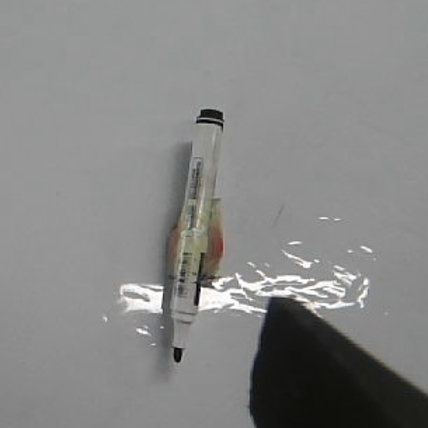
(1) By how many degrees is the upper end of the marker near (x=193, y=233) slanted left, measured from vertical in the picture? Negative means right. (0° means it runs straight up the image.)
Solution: -8
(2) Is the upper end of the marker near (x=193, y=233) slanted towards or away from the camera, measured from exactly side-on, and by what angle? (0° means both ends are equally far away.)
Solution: 3 deg away
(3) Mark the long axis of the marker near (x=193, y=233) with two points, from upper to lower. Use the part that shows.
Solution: (x=212, y=109) and (x=175, y=362)
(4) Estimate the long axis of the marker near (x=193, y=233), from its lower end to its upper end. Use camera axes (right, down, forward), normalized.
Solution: (0.15, -0.99, 0.08)
